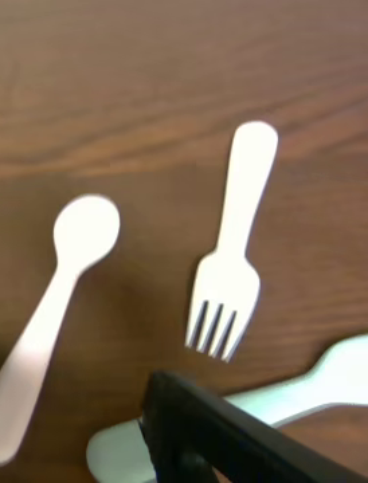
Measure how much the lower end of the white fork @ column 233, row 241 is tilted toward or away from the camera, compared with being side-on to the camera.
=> Toward the camera by 43°
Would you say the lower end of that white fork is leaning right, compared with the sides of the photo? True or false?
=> False
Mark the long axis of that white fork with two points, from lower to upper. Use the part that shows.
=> column 211, row 356 and column 256, row 121
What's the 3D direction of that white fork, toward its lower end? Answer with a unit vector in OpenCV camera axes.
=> x=-0.17, y=0.75, z=-0.64
